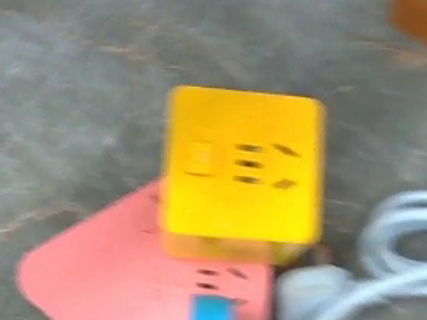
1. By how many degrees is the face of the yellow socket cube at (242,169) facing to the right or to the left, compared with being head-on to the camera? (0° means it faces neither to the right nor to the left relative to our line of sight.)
7° right
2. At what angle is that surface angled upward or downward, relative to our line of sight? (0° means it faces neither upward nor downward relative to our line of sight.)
17° up
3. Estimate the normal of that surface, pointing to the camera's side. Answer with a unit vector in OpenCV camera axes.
x=0.07, y=-0.31, z=-0.95
